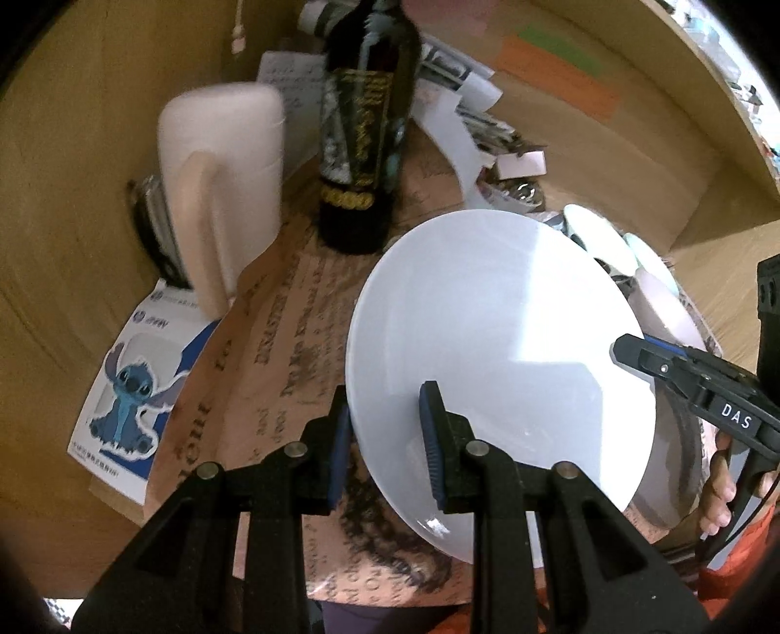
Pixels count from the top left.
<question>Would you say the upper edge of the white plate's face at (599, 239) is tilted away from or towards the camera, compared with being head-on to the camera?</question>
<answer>Away</answer>
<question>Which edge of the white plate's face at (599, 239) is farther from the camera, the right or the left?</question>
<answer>Right</answer>
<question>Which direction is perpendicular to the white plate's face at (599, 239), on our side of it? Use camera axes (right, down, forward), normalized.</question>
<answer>(0.21, -0.57, -0.79)</answer>
